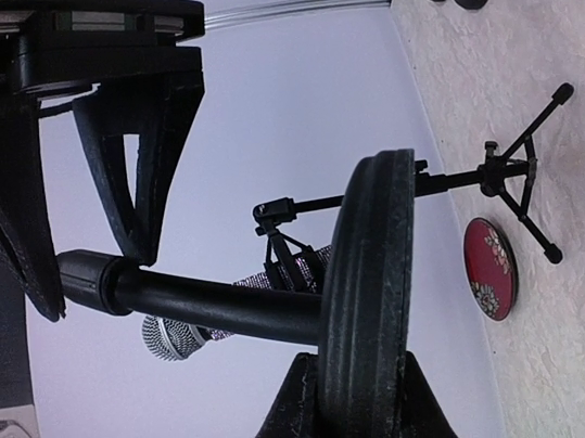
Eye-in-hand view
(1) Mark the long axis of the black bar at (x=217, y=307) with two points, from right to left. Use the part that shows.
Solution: (x=319, y=324) and (x=116, y=283)
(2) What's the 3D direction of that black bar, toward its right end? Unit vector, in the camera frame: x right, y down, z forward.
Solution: (0.95, 0.07, -0.31)
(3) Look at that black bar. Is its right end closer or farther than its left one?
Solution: closer
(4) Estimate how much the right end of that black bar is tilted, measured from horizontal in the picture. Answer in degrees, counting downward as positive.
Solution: 11
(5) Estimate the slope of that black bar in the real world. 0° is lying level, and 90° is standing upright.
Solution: 70°
